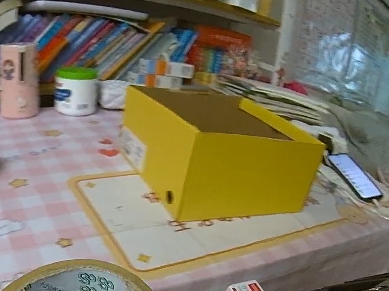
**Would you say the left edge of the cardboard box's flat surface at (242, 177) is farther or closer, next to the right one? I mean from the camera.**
closer

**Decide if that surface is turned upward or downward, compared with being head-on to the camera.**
down

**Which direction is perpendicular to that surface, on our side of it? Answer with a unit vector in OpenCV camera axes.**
x=0.48, y=0.41, z=-0.77

